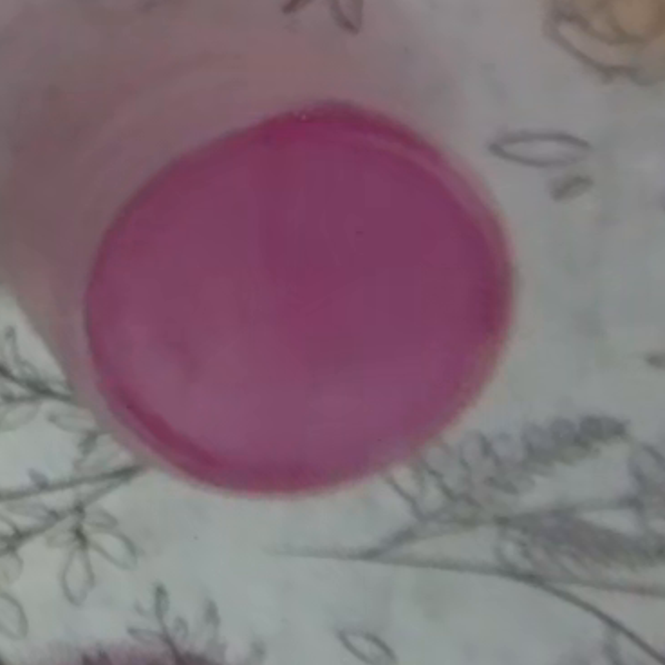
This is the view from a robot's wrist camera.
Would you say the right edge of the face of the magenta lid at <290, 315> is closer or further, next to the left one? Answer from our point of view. Further
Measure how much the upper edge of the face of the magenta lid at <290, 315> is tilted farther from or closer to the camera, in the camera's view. 34 deg closer to the camera
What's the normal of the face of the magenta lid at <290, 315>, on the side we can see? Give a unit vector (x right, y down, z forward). (0.46, 0.50, -0.73)
